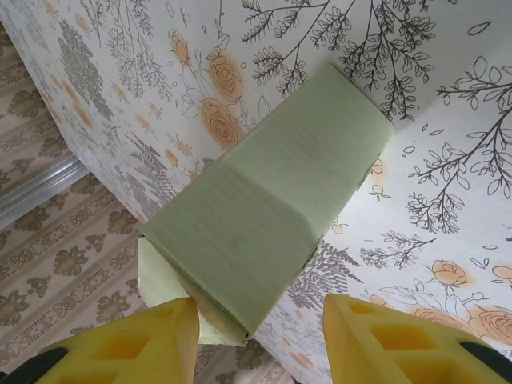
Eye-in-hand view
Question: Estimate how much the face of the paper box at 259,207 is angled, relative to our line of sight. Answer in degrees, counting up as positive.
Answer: 19

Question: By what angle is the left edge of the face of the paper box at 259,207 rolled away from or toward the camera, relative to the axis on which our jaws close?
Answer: Toward the camera by 18°

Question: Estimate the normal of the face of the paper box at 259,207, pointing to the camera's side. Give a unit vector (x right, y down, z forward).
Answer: x=0.30, y=-0.35, z=-0.89

